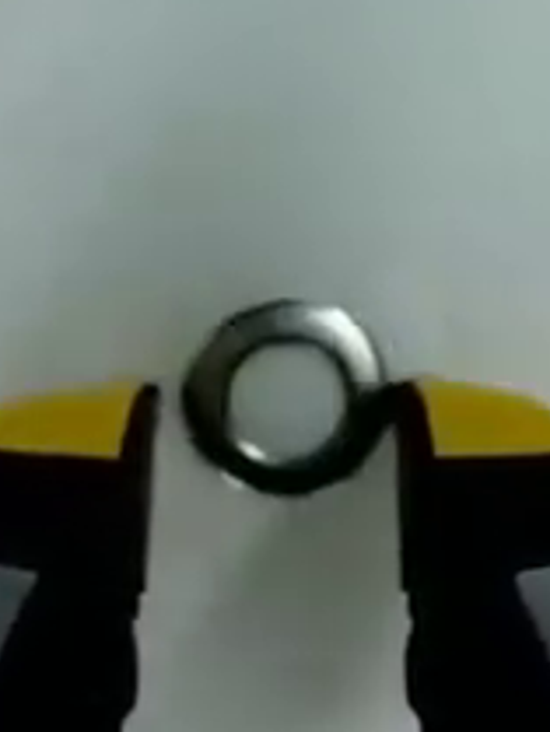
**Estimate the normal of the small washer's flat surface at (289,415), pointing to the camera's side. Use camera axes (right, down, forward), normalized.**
x=0.01, y=0.03, z=-1.00

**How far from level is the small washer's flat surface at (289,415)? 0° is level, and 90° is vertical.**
1 deg.

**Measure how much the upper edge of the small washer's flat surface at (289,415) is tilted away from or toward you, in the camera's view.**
Toward by 6 deg.

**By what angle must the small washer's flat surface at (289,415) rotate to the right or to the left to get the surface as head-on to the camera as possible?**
Turn it left by 2 deg.

